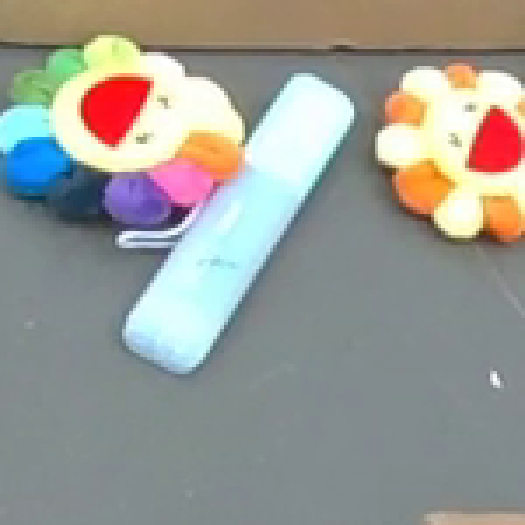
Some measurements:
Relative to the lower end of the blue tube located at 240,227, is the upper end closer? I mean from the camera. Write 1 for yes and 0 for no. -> 0
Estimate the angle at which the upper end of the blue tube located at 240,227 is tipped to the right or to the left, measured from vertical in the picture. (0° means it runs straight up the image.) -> 33 degrees to the right.
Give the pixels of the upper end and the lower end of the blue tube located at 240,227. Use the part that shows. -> 333,87 and 150,364
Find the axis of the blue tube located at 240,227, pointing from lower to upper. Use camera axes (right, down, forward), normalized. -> [0.43, -0.66, 0.61]
